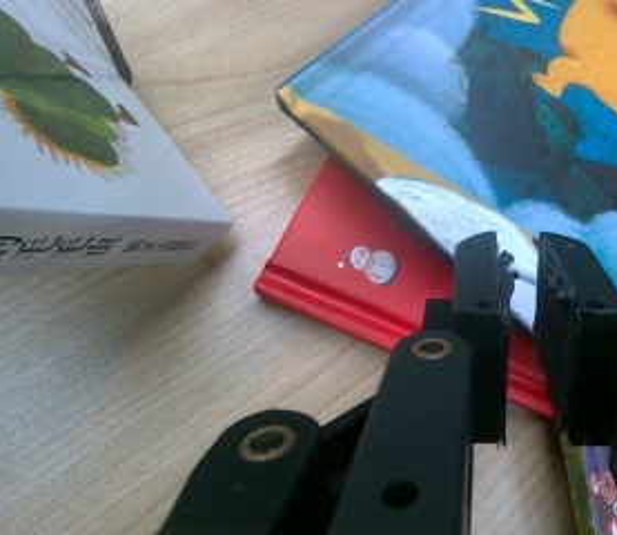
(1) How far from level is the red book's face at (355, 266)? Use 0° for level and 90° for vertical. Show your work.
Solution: Normal (right, down, forward): [0.00, -0.22, -0.98]
Up: [0.02, -0.24, -0.97]
Result: 1°
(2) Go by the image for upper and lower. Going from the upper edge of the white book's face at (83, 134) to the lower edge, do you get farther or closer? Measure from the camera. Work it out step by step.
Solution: Normal (right, down, forward): [0.73, -0.61, -0.31]
Result: closer
